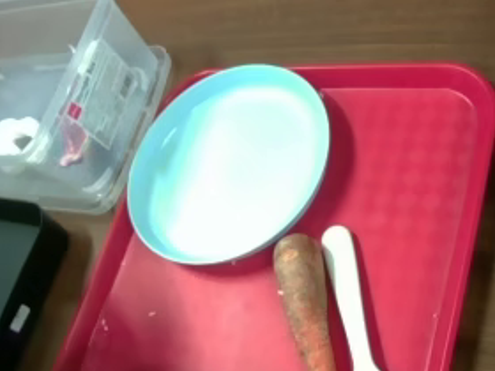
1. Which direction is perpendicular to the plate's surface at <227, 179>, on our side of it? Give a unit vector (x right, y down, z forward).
(-0.45, -0.45, -0.77)
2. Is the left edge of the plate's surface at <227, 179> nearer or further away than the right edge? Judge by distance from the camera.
further away
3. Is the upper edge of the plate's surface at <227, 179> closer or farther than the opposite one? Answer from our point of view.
farther
